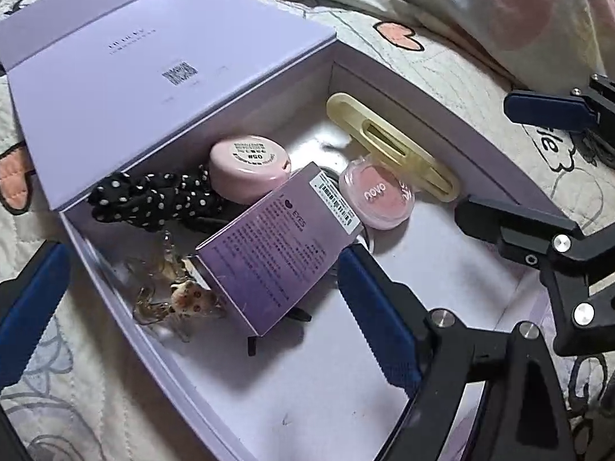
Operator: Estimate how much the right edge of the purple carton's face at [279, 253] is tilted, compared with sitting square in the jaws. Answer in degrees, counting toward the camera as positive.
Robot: -17
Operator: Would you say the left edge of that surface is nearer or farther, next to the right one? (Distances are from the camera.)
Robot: Nearer
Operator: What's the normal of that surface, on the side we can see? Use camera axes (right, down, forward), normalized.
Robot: [0.56, -0.25, -0.79]
